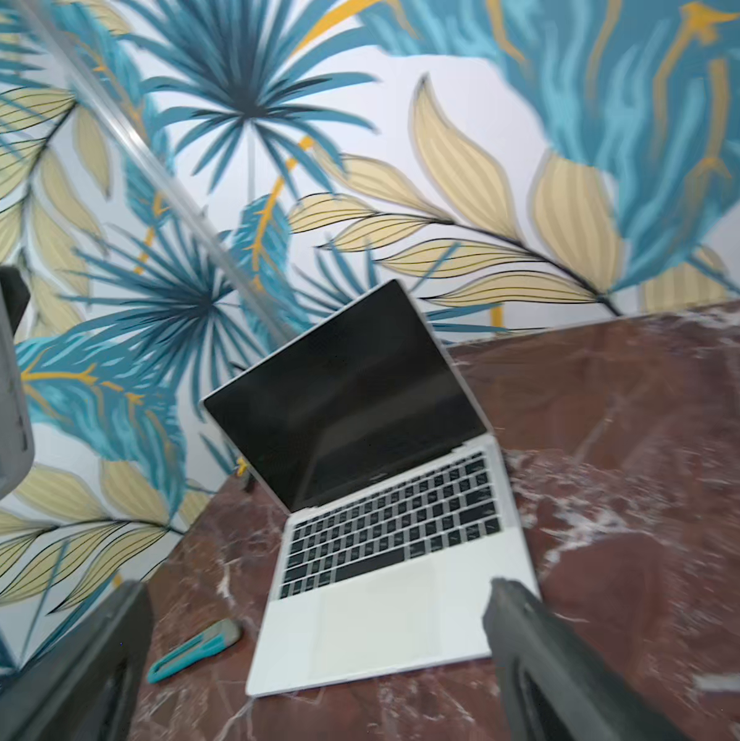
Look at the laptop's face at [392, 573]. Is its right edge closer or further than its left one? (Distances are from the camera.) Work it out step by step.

Normal (right, down, forward): x=-0.54, y=-0.73, z=-0.42
Result: closer

